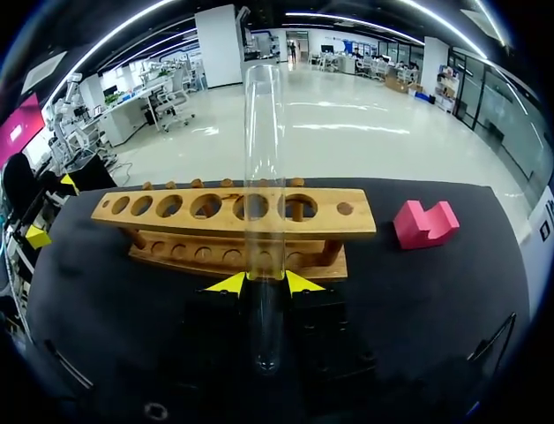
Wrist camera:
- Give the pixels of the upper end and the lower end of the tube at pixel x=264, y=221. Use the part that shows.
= x=265, y=65 and x=267, y=375
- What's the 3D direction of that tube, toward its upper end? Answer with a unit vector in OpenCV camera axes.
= (0.00, -1.00, -0.06)
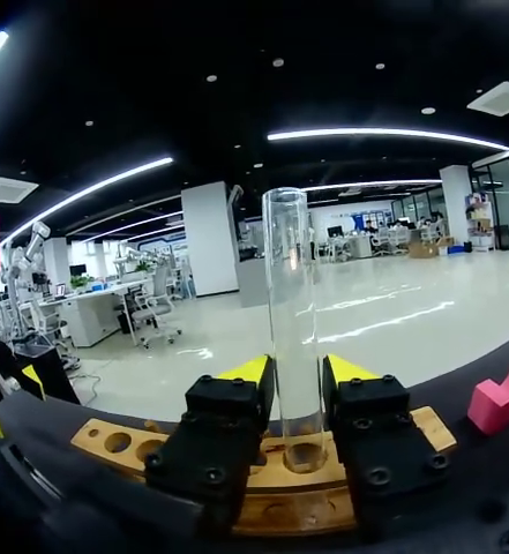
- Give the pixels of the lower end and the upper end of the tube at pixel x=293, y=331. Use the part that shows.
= x=306, y=472 and x=283, y=188
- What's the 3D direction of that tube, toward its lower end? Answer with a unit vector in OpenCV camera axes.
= (0.06, 1.00, -0.03)
